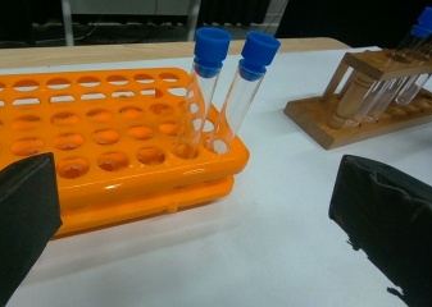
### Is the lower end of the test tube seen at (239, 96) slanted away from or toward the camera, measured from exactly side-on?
away

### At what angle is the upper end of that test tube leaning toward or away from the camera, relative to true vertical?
4 deg toward

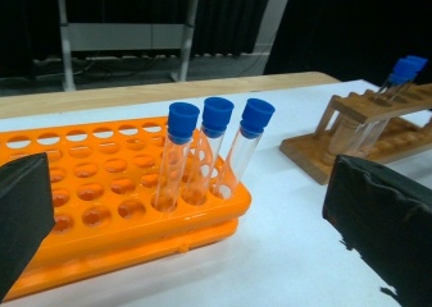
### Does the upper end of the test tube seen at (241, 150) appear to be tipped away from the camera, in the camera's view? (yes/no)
no

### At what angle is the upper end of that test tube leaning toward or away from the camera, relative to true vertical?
2 deg toward

